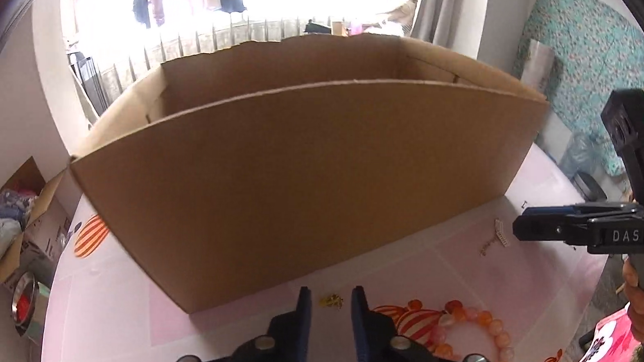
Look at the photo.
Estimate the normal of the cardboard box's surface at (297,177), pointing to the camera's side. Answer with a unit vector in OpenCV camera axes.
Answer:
[0.39, 0.61, -0.69]
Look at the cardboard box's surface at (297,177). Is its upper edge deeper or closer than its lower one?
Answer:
closer
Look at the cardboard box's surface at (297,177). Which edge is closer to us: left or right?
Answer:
the left edge
